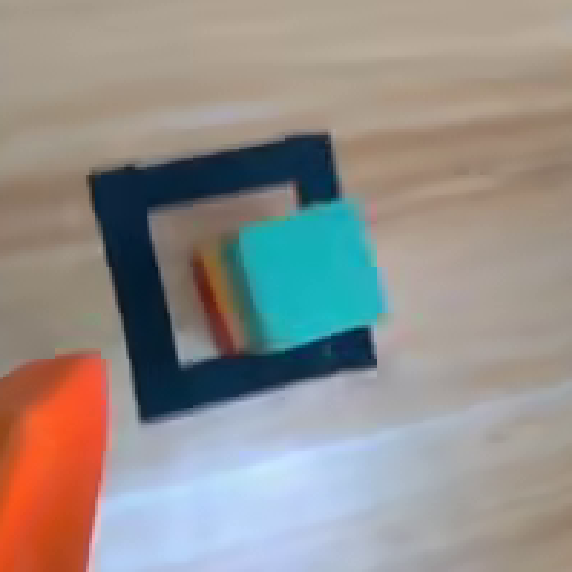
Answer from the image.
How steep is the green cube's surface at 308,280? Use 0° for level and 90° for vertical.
5°
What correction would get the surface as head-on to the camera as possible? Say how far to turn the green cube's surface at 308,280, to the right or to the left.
turn it left by 16°
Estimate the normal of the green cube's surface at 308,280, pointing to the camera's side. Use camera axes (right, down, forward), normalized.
(0.26, -0.01, -0.97)
